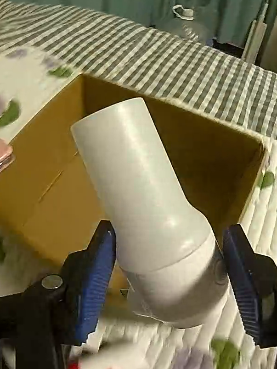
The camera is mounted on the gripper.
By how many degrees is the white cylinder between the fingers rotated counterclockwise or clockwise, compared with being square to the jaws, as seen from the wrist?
counterclockwise by 23°
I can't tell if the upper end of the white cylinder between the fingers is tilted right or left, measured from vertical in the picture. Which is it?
left
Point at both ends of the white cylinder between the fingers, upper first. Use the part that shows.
107,107 and 200,321
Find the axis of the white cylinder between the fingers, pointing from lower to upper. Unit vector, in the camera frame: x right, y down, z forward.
(-0.38, -0.92, -0.06)
